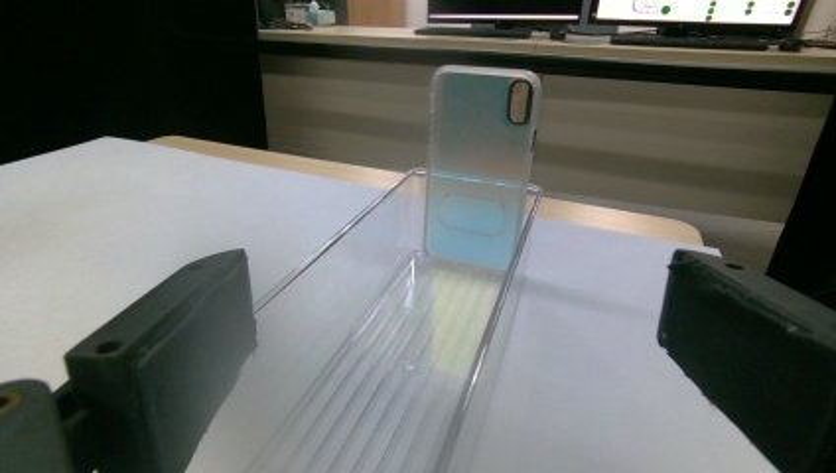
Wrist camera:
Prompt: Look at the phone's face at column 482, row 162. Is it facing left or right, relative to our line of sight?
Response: Left

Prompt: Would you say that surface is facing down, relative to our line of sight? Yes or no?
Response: Yes

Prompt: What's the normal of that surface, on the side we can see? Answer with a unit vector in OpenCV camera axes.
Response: (-0.34, 0.44, -0.83)

